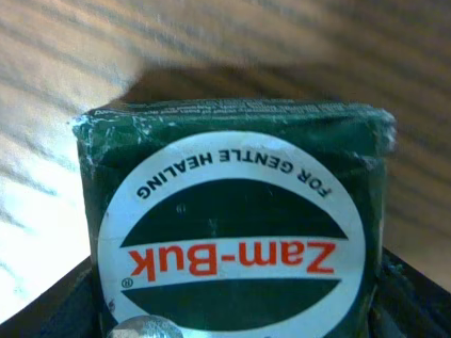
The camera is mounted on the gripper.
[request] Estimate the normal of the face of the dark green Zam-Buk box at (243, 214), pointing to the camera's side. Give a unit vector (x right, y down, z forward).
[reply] x=0.03, y=0.19, z=-0.98
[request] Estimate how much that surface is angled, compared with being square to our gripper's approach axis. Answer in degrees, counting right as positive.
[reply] 2
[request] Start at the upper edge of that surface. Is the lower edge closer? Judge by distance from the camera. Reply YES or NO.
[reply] NO
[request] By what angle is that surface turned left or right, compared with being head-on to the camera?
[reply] Right by 5 deg
